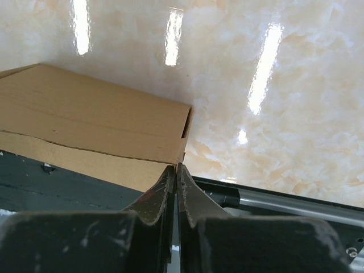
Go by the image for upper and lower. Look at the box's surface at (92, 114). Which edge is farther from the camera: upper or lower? upper
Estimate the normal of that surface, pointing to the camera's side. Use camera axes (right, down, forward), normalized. [0.20, -0.79, -0.58]
